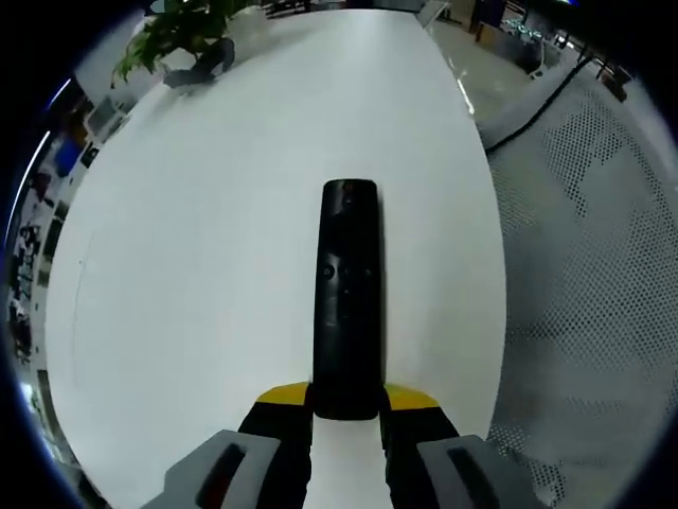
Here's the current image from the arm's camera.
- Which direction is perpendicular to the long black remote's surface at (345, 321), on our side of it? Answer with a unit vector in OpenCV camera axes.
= [-0.08, -0.30, -0.95]
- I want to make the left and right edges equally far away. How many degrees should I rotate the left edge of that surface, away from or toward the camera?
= turn it 3 degrees toward the camera
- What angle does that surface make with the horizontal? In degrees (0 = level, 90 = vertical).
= 3 degrees
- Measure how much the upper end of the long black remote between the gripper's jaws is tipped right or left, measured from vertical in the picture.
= 1 degree right
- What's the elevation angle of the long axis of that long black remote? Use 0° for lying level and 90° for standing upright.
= 2 degrees
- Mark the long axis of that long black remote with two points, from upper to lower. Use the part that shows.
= (349, 179) and (347, 419)
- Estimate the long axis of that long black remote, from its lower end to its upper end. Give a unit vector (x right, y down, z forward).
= [0.02, -0.95, 0.30]
